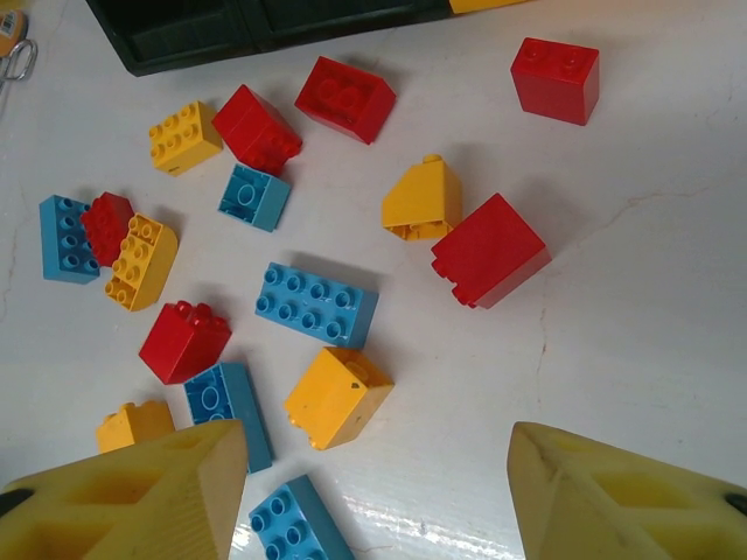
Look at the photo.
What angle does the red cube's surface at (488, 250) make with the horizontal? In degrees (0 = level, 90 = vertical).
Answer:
0°
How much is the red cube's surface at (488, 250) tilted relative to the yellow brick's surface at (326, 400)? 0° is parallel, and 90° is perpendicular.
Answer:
0°
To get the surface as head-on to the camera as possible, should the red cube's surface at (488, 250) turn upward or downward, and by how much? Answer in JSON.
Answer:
{"turn": "down", "degrees": 12}
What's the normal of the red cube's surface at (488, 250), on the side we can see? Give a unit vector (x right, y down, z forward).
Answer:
[-0.44, -0.14, -0.89]
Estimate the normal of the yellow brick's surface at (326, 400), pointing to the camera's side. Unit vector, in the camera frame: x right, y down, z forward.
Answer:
[-0.43, -0.14, -0.89]
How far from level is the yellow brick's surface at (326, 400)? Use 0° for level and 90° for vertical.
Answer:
0°
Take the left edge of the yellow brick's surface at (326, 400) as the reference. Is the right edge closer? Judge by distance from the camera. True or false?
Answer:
True
